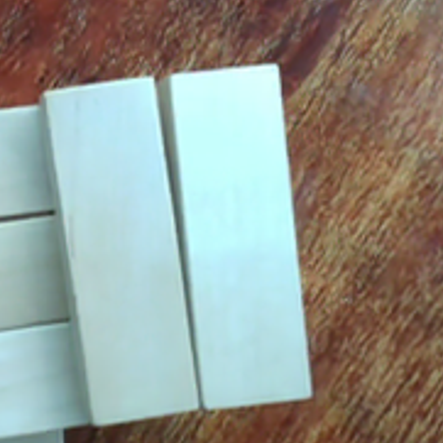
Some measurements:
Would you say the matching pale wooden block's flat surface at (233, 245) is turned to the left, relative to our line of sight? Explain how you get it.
Normal (right, down, forward): [0.23, -0.01, -0.97]
Result: No.
